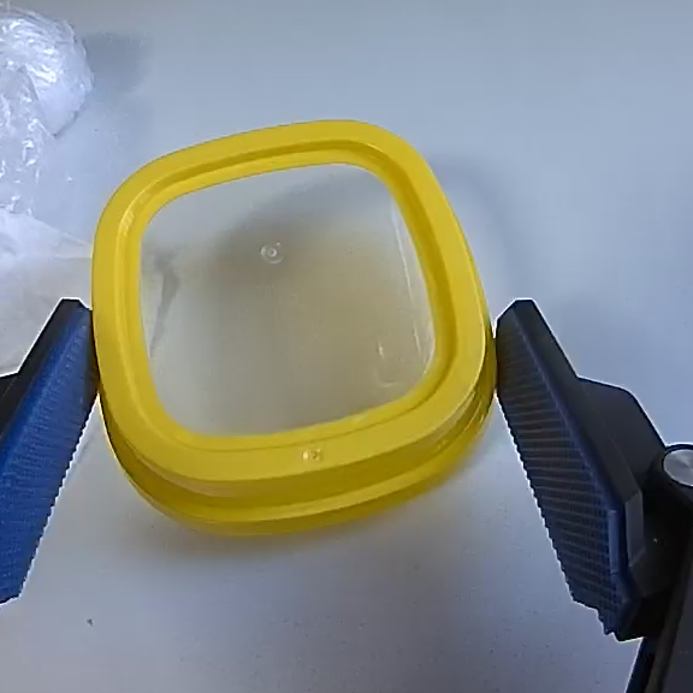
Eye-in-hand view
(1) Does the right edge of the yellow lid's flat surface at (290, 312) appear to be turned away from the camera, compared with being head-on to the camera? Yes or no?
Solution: no
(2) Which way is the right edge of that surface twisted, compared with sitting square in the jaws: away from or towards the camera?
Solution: towards
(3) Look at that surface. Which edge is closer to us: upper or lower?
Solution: lower
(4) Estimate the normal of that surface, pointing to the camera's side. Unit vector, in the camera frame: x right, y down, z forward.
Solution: x=-0.20, y=-0.41, z=-0.89
